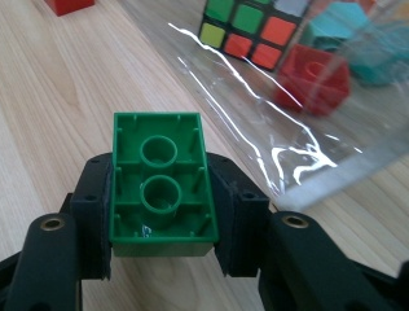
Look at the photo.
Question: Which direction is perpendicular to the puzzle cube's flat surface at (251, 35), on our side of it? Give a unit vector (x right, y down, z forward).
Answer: [-0.36, 0.74, -0.57]

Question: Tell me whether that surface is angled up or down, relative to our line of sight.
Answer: down

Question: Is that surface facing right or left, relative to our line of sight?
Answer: left

